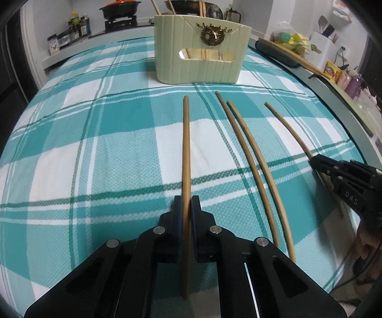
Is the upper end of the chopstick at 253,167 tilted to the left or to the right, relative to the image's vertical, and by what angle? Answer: 22° to the left
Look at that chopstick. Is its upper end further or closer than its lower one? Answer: further
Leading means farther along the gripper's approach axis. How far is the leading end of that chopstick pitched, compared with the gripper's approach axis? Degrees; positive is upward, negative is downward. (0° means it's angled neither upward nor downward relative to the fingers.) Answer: 42
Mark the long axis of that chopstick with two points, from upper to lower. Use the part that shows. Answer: 215,91 and 278,247
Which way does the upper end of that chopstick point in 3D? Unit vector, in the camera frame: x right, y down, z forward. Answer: x=-0.17, y=-0.82, z=0.55
